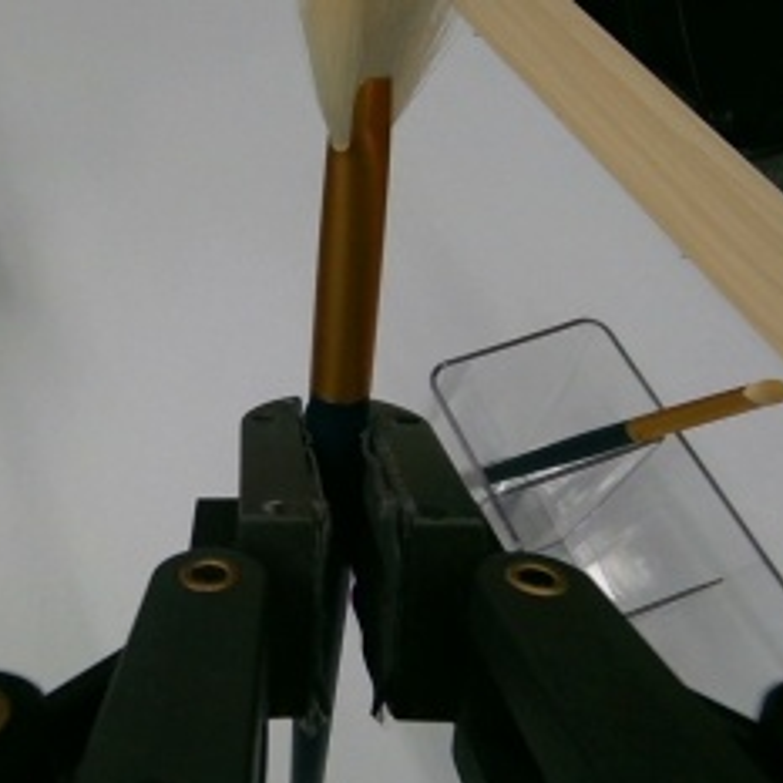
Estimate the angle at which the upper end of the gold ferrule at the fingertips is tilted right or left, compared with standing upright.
Left by 1°
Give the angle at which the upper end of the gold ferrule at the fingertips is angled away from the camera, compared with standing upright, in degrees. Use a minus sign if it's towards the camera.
39
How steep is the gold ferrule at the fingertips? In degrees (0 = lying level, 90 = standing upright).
51°
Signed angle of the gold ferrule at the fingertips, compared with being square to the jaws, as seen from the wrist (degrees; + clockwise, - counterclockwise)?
2
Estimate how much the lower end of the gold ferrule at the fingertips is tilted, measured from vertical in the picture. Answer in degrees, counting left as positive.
5
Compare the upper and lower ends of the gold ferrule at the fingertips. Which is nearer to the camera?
Upper
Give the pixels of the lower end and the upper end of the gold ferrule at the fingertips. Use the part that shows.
[339, 402] and [368, 78]
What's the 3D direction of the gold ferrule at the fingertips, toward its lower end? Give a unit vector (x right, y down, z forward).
x=-0.11, y=0.93, z=0.36
